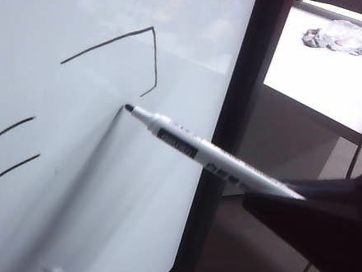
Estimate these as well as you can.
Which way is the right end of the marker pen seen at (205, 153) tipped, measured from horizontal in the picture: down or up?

Down

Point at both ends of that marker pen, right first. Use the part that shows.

(299, 206) and (124, 107)

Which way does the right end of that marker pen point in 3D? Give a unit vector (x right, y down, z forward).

[0.86, 0.49, -0.13]

